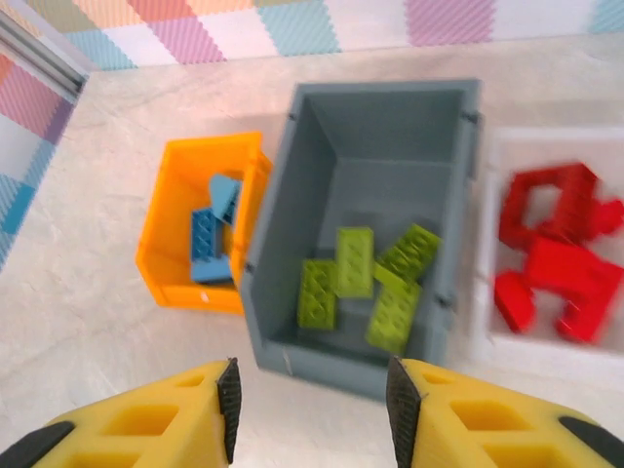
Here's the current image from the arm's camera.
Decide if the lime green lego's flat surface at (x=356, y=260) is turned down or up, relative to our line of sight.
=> Up
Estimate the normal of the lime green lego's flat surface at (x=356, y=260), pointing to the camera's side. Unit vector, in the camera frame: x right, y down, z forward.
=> (-0.24, -0.33, -0.91)
